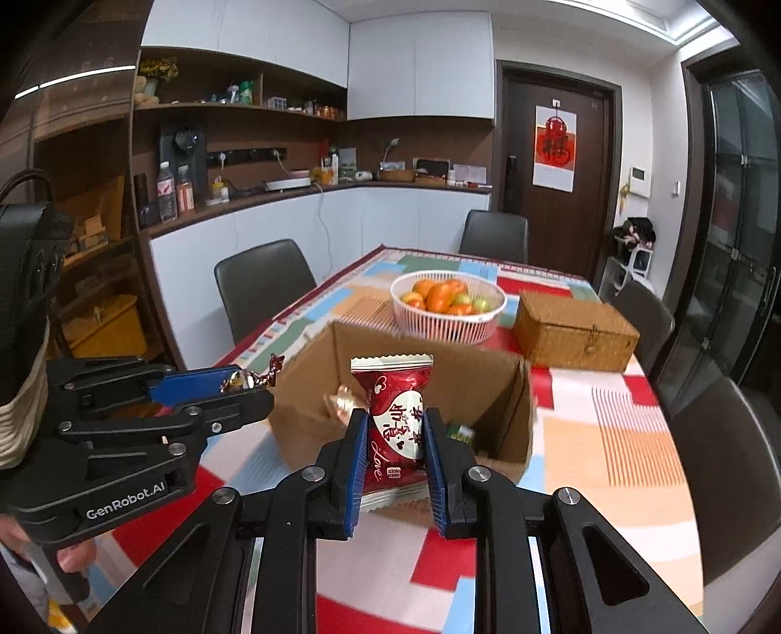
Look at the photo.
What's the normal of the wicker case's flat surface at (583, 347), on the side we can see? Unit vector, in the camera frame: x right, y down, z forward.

(-0.17, 0.42, -0.89)

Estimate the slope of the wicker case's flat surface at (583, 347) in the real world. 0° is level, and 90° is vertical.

88°

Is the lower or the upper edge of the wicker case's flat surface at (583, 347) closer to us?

The upper edge

